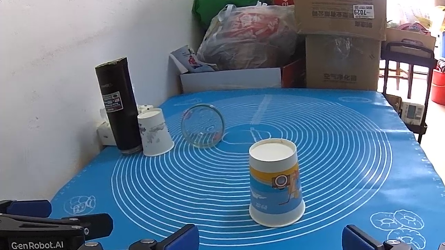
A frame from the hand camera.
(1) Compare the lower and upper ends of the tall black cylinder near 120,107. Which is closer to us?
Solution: Upper
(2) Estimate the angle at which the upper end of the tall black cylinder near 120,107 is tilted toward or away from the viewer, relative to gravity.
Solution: 1° toward
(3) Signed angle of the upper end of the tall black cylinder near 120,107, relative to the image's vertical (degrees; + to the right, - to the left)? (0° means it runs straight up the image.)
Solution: -11
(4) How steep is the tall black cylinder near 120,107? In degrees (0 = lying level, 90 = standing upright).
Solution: 85°
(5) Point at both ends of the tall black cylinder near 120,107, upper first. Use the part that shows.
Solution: 113,60 and 130,154
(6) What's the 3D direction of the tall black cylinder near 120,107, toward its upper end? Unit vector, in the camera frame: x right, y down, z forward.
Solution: [-0.07, -0.93, -0.36]
